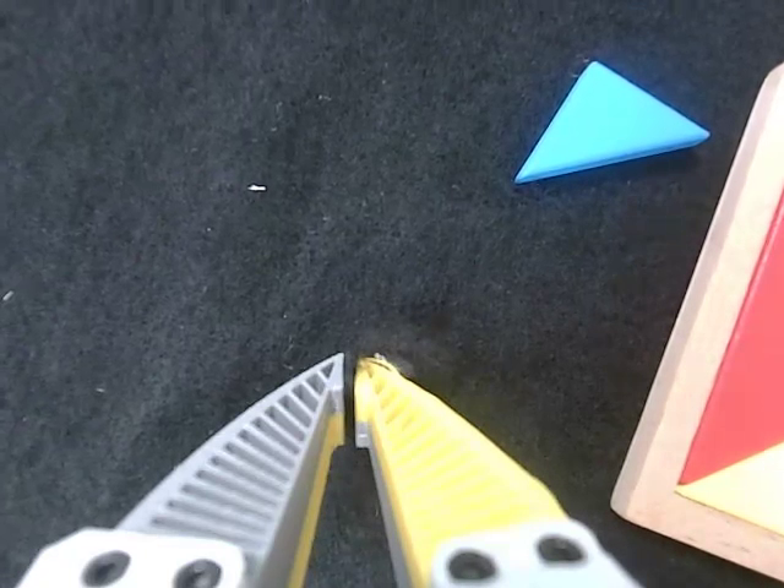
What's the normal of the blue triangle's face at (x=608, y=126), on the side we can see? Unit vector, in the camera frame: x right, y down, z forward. (-0.01, 0.02, -1.00)
